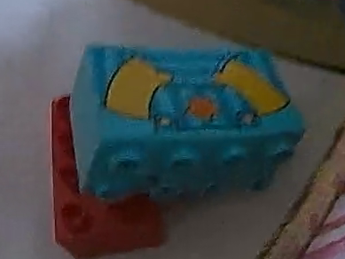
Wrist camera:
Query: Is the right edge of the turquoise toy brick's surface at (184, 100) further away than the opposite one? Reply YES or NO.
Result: YES
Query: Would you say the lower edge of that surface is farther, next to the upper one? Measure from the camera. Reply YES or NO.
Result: NO
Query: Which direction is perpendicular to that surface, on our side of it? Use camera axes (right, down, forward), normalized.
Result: [0.26, -0.58, -0.77]
